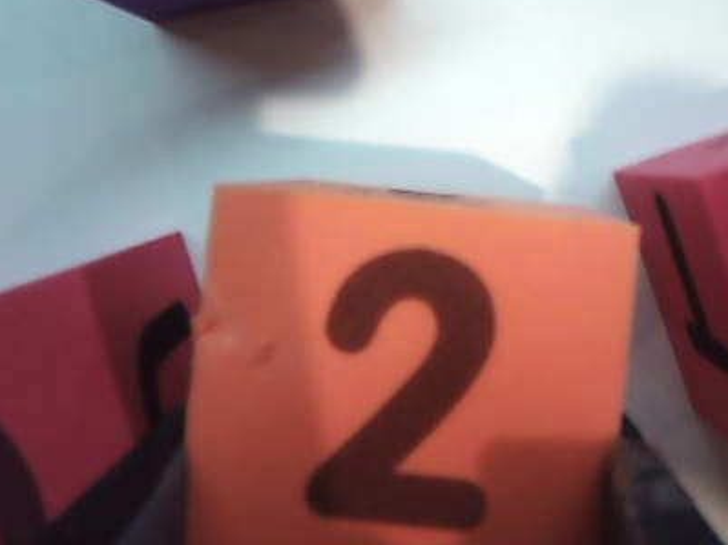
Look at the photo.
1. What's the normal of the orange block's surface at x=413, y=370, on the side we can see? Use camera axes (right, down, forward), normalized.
(-0.06, 0.11, -0.99)
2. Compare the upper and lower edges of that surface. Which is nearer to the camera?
Upper.
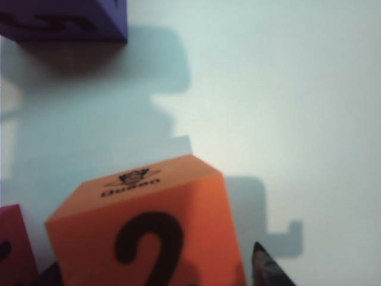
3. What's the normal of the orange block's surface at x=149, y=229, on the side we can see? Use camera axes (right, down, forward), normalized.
(0.09, 0.05, -0.99)
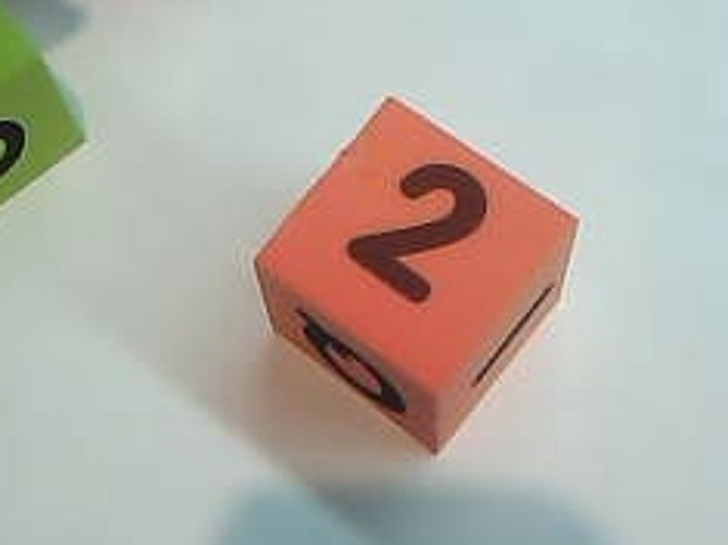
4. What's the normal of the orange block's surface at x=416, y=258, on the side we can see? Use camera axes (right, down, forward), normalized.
(-0.04, -0.33, -0.94)
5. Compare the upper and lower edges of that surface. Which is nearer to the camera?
Lower.
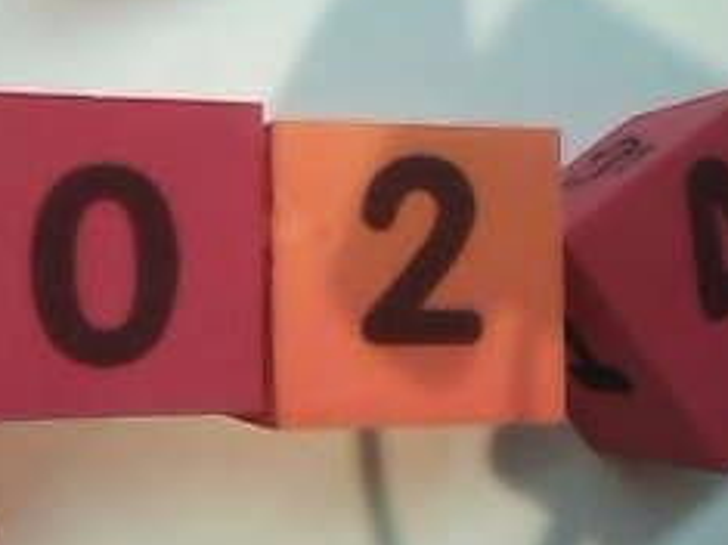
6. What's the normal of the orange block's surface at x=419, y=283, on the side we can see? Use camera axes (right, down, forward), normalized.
(0.30, -0.04, -0.95)
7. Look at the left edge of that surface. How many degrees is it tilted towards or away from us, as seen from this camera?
20° towards.
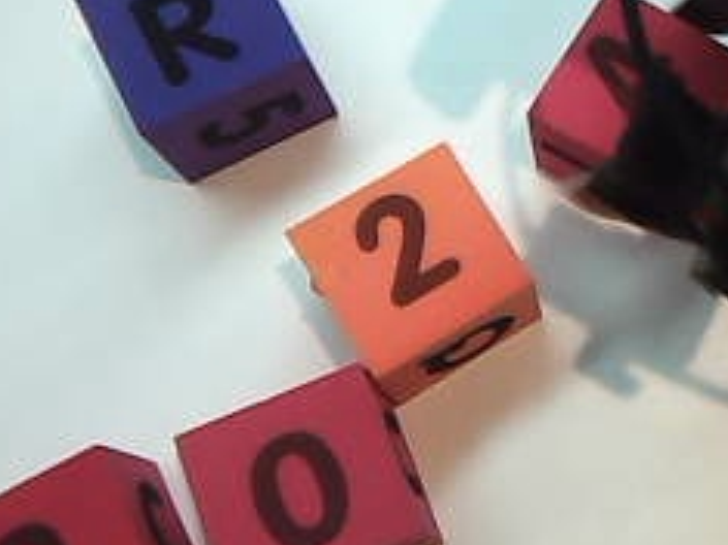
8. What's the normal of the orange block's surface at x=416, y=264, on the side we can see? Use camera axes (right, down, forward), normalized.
(-0.17, -0.22, -0.96)
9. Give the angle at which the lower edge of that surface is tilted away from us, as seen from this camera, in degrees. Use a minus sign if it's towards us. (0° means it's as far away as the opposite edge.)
-13
